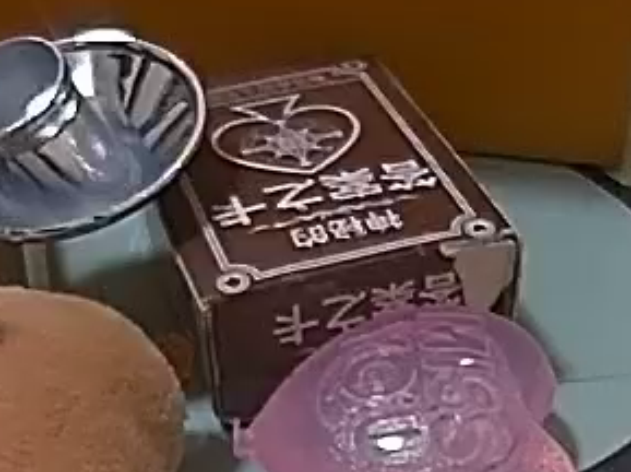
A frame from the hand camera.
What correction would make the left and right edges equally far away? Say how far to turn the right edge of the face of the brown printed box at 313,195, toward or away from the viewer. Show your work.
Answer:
Normal (right, down, forward): x=-0.04, y=-0.82, z=-0.57
Result: turn it away from the viewer by 5°
